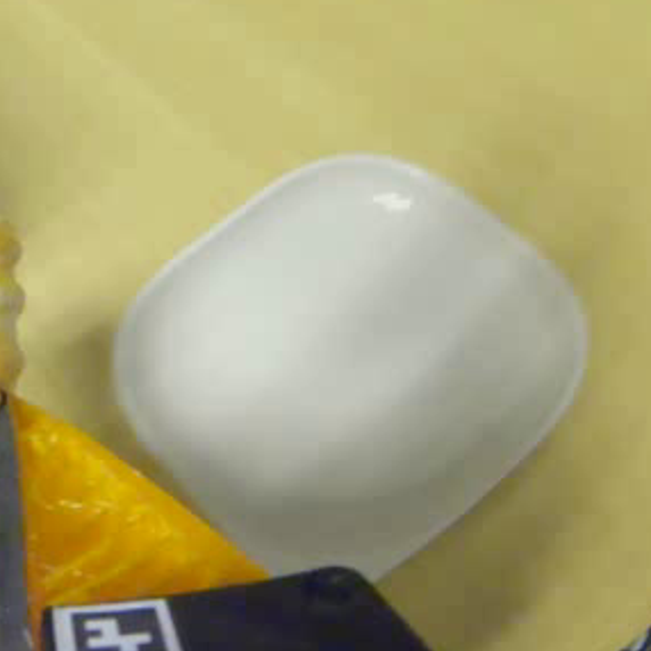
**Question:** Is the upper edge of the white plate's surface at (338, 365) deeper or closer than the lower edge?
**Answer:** Deeper.

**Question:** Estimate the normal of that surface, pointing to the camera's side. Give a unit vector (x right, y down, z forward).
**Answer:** [0.10, -0.29, -0.95]

